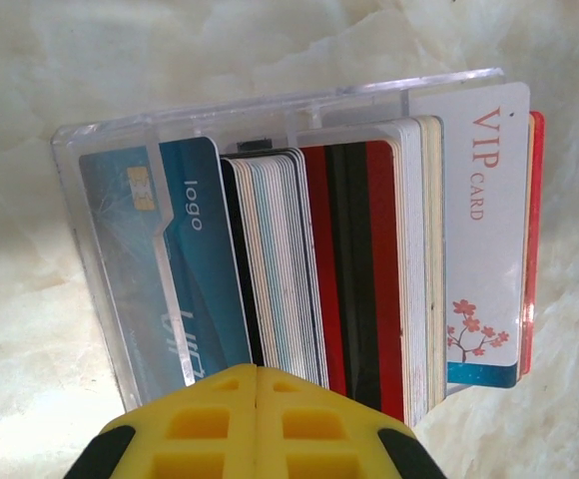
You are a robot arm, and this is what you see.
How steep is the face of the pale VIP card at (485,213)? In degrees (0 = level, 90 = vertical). 48°
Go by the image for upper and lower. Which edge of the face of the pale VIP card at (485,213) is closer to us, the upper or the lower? upper
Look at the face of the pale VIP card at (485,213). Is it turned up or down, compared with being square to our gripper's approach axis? up
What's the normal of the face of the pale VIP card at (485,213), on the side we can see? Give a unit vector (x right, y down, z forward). (-0.25, 0.22, -0.94)
